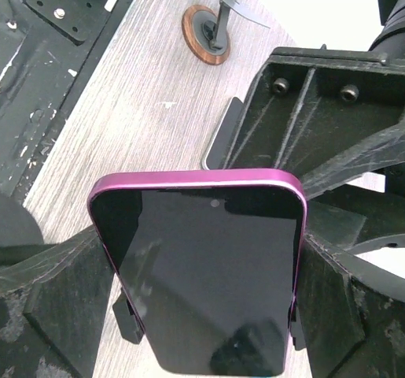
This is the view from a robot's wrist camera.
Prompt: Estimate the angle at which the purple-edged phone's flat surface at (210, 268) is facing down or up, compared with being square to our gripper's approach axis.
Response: Up by 12 degrees.

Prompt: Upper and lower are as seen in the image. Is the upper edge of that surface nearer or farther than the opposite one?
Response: Nearer.

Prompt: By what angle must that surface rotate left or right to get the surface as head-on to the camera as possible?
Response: Turn it right by 6 degrees.

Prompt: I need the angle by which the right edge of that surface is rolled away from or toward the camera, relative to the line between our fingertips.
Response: Toward the camera by 3 degrees.

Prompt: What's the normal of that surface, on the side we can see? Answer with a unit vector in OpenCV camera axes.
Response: x=-0.08, y=0.62, z=-0.78

